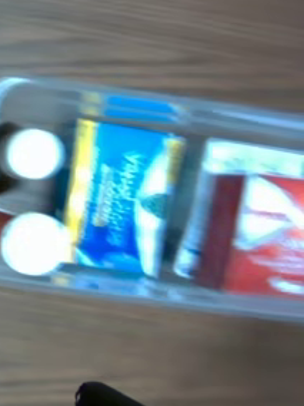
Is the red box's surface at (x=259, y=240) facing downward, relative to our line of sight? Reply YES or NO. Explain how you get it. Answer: Normal (right, down, forward): [0.60, 0.15, -0.79]
Result: YES
